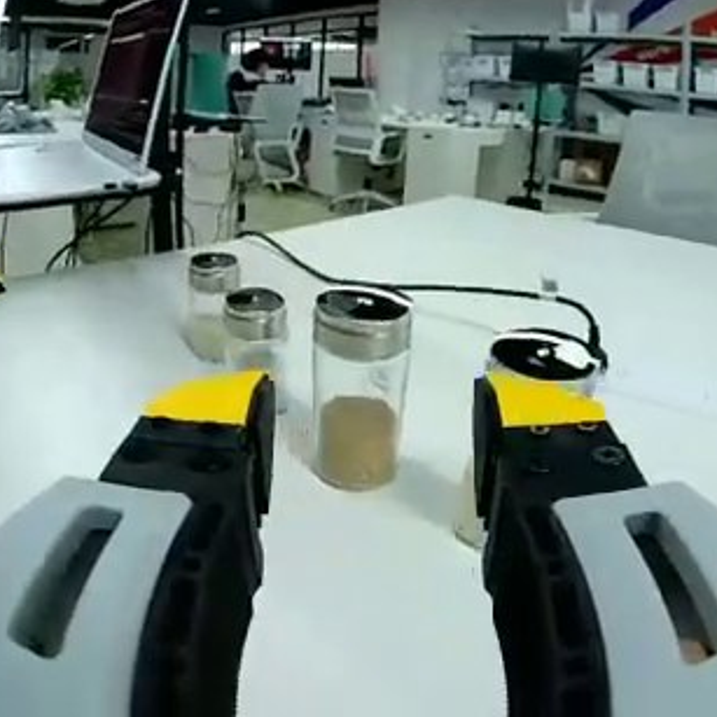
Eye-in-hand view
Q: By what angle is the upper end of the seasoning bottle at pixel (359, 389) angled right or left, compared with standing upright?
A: Left by 1°.
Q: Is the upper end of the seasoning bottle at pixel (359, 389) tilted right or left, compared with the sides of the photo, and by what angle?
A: Right by 2°.
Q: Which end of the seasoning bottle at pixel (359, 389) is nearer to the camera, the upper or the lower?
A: Upper.
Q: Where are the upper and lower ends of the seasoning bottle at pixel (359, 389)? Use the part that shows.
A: (363, 289) and (355, 488)
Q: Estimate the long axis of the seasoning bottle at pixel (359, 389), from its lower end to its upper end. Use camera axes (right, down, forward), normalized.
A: [0.04, -0.84, -0.54]
